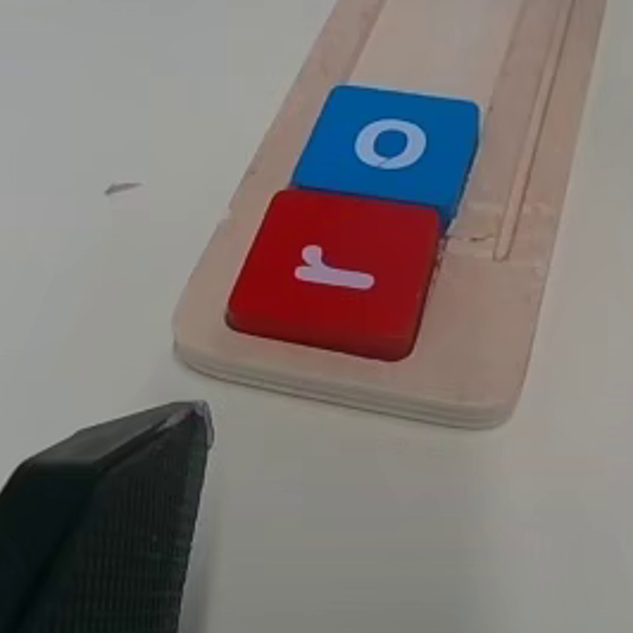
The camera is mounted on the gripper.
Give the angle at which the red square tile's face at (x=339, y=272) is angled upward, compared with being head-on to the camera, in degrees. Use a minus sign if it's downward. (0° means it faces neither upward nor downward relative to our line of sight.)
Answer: 42
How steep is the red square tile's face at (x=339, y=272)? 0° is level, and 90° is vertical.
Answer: 1°
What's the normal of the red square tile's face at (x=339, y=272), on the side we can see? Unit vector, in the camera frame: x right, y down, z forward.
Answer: (-0.09, -0.64, -0.76)
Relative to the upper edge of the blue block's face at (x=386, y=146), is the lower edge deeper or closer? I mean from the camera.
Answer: Closer
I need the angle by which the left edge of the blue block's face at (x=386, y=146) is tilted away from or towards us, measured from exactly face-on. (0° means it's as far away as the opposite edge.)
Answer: Away by 4°
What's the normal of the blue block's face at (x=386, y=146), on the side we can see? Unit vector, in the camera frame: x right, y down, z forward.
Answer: (-0.10, -0.66, -0.74)
